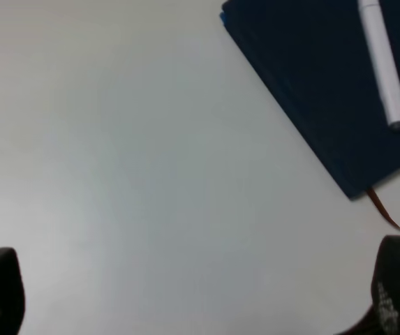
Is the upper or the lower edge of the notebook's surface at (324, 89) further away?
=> The upper edge.
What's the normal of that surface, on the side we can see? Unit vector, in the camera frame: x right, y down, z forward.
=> (-0.01, -0.27, -0.96)
